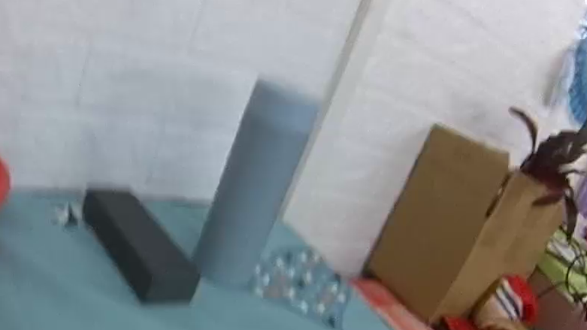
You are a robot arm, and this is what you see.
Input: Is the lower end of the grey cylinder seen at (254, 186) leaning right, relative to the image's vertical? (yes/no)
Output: no
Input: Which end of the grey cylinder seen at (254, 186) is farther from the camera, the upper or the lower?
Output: the lower end
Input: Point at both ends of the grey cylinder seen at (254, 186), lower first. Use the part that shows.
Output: (218, 283) and (289, 88)
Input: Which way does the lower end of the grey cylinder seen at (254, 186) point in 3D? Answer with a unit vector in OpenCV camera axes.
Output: x=-0.36, y=0.90, z=0.26
